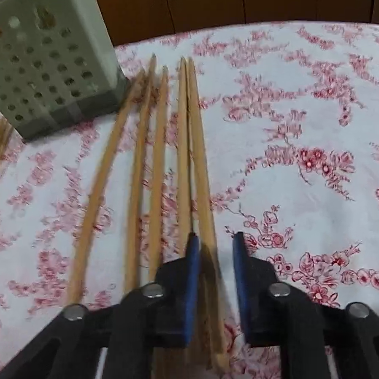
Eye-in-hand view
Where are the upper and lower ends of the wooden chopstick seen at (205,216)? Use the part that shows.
(190,58) and (223,372)

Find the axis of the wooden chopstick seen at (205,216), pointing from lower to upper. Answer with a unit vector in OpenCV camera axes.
(-0.05, -0.84, 0.54)

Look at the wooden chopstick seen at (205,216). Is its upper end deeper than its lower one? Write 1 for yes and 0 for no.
1

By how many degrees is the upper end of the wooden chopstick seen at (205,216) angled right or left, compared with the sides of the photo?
left by 6°

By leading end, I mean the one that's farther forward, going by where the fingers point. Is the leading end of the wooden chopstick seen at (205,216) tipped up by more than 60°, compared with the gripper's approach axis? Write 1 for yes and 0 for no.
0

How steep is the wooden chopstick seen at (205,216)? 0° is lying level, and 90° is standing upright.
1°

